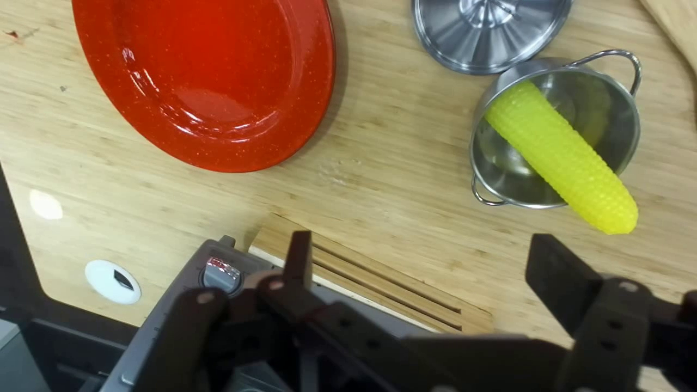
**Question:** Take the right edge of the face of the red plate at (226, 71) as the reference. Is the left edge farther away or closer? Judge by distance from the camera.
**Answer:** Farther away.

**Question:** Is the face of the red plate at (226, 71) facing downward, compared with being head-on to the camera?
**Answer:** Yes.

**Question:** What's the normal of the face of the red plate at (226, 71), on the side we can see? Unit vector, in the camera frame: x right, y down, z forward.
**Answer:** x=-0.24, y=0.51, z=-0.82

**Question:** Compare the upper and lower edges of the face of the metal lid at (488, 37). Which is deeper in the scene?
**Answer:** The lower edge.

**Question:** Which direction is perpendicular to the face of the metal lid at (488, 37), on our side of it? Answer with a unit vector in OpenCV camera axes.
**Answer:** x=-0.24, y=0.49, z=-0.84

